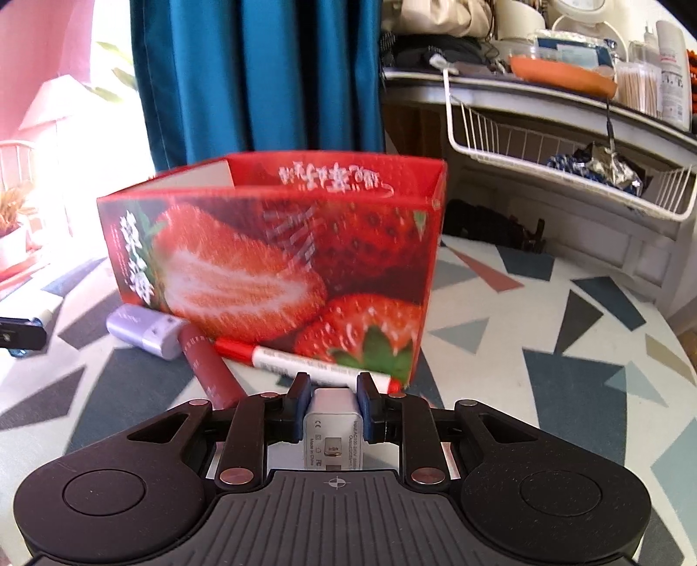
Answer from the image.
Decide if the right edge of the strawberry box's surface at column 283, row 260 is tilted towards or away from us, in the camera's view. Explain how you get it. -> Normal (right, down, forward): [-0.31, 0.44, -0.84]
Result: Towards.
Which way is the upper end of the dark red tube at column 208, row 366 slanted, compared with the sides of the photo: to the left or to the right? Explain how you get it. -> Ends: upper column 184, row 325; lower column 233, row 407
Result: Left.
